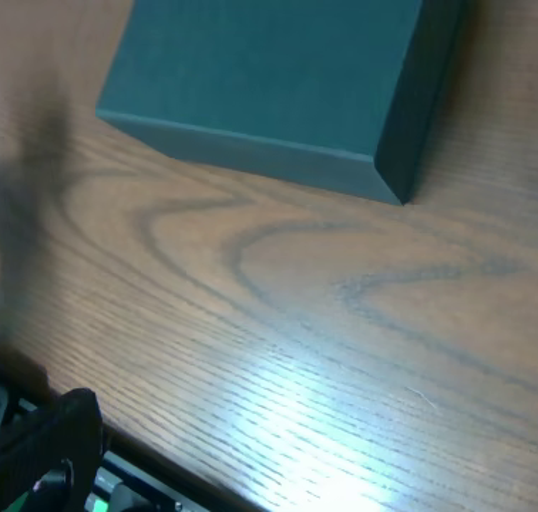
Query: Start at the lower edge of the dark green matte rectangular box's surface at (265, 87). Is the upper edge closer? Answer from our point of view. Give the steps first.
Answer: Normal (right, down, forward): (-0.46, -0.16, -0.87)
Result: no
